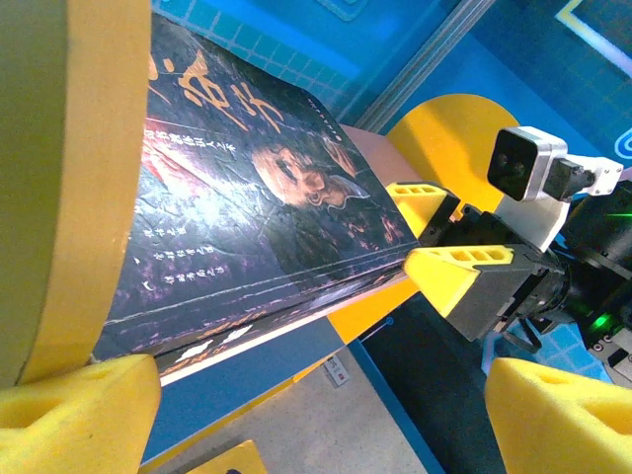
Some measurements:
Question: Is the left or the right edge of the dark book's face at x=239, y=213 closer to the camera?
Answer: left

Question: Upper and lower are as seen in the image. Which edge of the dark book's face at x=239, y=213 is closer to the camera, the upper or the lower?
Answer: lower

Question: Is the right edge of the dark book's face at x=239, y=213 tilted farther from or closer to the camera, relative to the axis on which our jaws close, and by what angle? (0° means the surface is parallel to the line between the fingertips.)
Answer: farther by 42 degrees

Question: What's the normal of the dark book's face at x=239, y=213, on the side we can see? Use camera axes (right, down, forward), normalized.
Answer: x=0.66, y=-0.54, z=-0.52

